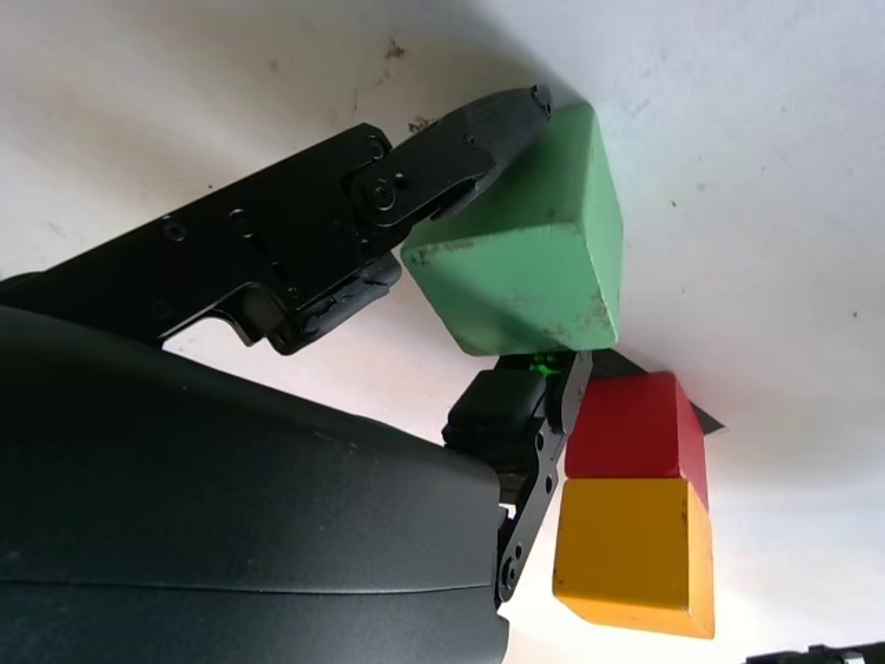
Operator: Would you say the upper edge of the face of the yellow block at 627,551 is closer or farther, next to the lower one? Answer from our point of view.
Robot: farther
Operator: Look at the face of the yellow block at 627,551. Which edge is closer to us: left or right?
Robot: the right edge
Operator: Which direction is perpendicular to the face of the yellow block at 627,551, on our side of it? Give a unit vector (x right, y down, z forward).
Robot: [-0.51, -0.61, -0.61]
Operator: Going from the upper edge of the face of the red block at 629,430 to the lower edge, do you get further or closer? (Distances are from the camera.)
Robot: closer
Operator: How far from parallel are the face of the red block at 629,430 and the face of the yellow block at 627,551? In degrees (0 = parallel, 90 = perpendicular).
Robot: 4°
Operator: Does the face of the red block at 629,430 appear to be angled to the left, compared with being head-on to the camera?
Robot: yes
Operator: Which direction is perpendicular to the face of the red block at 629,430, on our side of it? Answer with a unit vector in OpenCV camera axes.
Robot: [-0.55, -0.62, -0.57]
